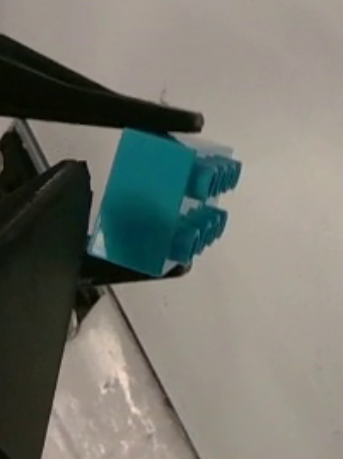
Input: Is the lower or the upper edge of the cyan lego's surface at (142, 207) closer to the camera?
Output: upper
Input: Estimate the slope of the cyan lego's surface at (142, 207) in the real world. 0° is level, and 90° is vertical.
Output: 32°
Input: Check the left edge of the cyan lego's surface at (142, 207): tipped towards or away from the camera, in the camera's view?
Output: away
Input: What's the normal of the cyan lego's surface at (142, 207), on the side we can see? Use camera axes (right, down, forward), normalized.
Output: (-0.25, 0.17, -0.95)
